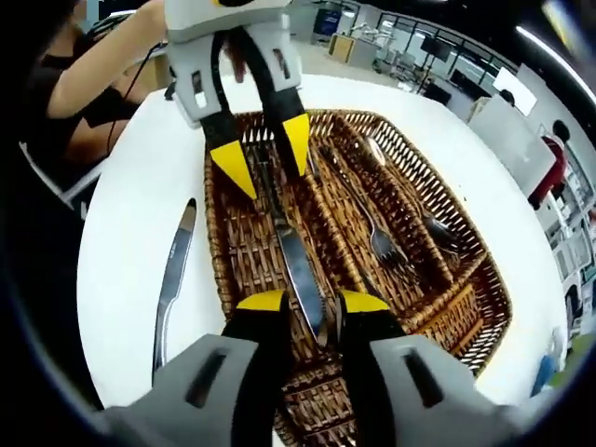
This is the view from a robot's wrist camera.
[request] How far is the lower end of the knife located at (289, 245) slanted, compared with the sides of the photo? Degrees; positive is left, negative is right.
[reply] -20
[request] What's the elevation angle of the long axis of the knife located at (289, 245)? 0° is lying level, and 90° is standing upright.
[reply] 1°.
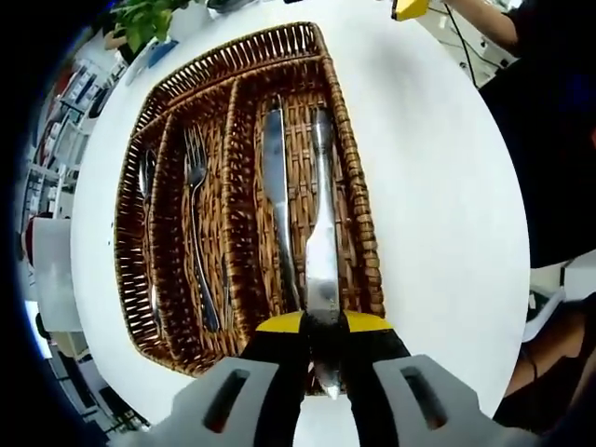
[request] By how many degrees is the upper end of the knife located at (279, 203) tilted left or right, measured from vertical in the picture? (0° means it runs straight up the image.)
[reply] 7° left.
